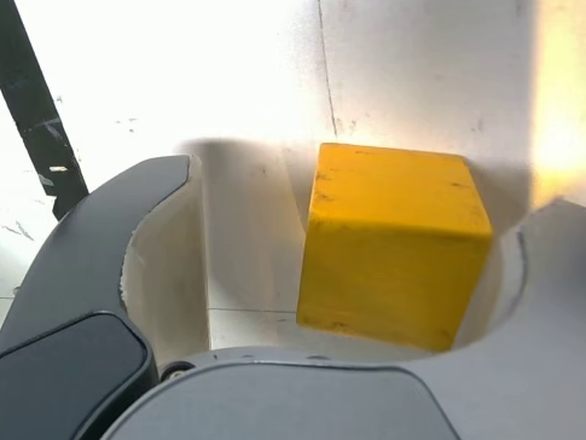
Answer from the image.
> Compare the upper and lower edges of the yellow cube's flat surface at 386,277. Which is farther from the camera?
The lower edge
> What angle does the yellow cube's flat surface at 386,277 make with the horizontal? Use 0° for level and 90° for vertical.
3°
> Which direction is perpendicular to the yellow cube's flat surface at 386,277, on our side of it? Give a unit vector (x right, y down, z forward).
(-0.15, 0.52, -0.84)
